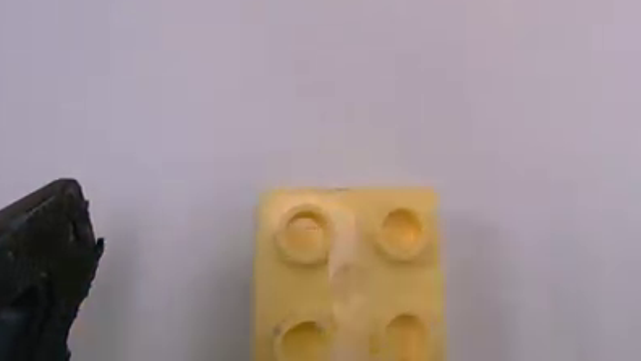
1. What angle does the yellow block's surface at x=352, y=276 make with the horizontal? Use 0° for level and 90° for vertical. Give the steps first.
Normal (right, down, forward): [0.10, -0.24, -0.97]
Up: [0.10, -0.14, -0.98]
Result: 6 deg
